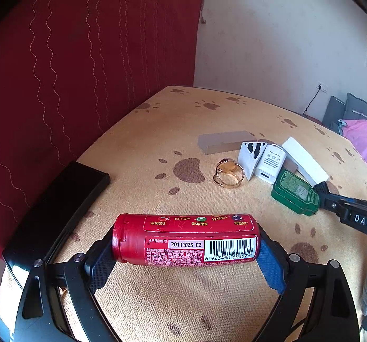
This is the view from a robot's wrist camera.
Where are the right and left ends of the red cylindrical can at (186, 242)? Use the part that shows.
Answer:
(260, 238) and (112, 237)
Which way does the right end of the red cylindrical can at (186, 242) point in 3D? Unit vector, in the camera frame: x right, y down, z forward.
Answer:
(1.00, 0.02, 0.01)
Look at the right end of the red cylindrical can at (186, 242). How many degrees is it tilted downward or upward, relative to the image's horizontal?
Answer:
0 degrees.
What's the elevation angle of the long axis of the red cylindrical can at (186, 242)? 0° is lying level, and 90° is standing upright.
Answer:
2 degrees.
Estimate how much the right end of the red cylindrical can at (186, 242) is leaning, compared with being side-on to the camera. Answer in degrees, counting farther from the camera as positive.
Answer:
2
